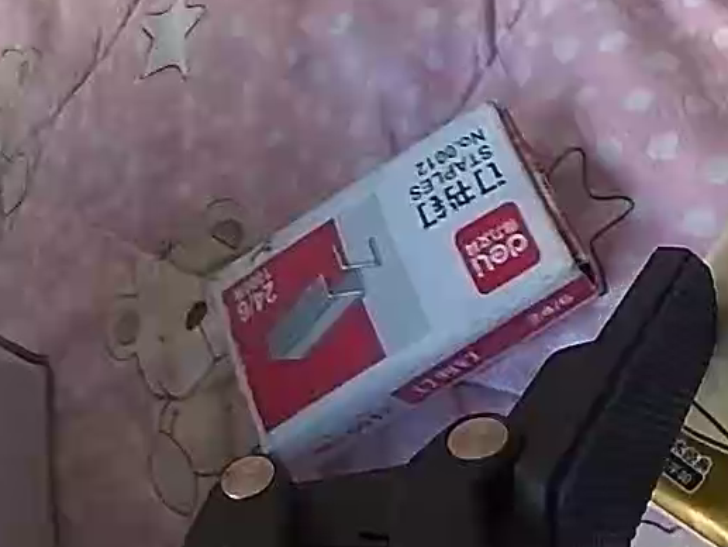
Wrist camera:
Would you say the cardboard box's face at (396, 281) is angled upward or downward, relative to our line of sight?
up
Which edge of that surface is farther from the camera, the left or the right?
left
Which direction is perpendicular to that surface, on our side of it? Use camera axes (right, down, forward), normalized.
(-0.47, -0.33, -0.82)
